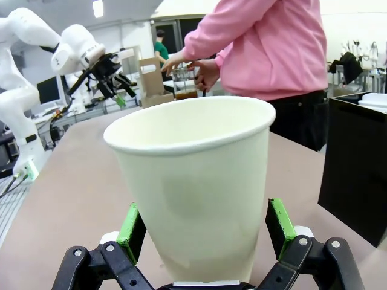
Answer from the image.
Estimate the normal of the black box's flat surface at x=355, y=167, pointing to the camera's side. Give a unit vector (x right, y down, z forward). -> [-0.94, 0.25, -0.23]
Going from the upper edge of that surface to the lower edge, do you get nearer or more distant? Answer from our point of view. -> More distant
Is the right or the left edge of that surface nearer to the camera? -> Right
